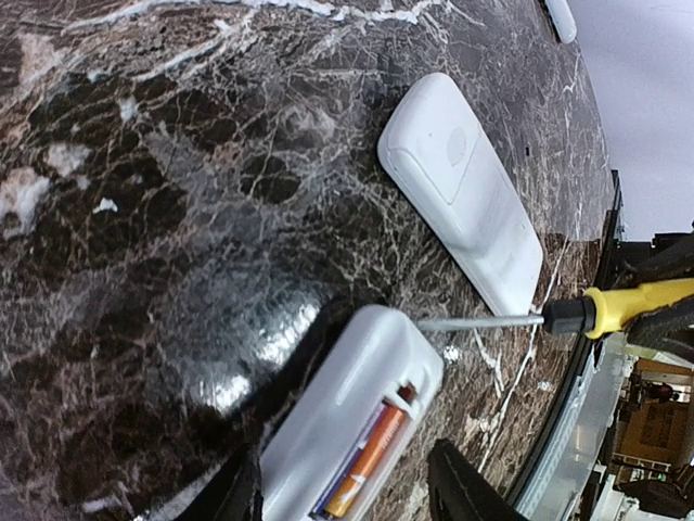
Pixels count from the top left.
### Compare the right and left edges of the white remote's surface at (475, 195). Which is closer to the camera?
Left

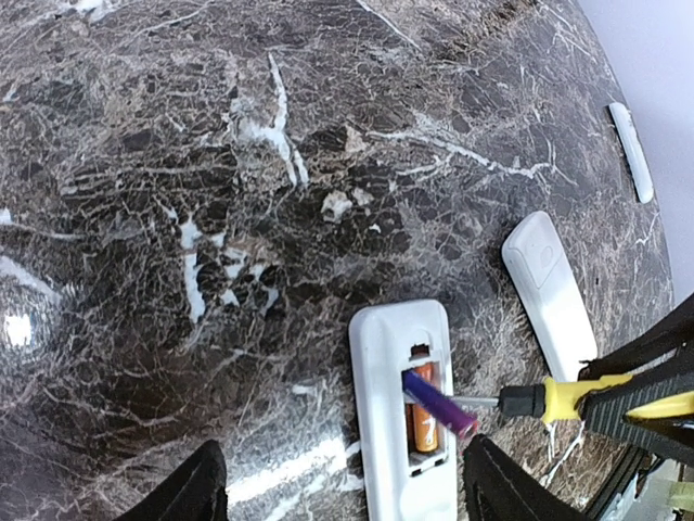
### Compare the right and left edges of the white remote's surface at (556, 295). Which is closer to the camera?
Left

